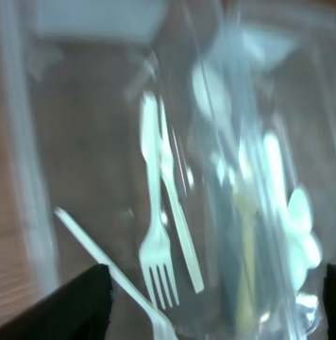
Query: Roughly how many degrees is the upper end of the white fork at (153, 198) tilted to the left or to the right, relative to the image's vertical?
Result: 4 degrees to the left.
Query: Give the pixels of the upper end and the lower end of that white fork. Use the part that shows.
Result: (147, 93) and (161, 308)
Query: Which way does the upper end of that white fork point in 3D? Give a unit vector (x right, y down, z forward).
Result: [-0.07, -0.99, 0.13]
